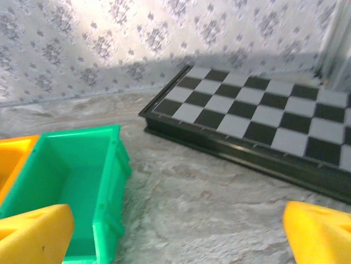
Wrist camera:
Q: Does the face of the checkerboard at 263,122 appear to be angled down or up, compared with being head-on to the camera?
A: Up
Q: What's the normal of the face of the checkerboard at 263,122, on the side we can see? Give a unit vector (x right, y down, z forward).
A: (-0.14, -0.69, -0.71)
